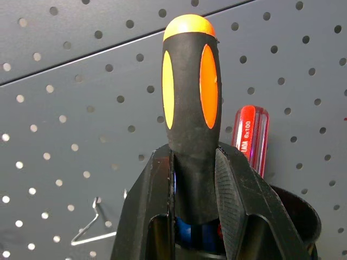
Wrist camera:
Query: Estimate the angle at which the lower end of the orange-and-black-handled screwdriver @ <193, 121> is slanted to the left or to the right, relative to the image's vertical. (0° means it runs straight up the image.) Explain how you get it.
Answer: Ends: lower <194, 224>; upper <191, 14>
Result: to the right by 1 degree
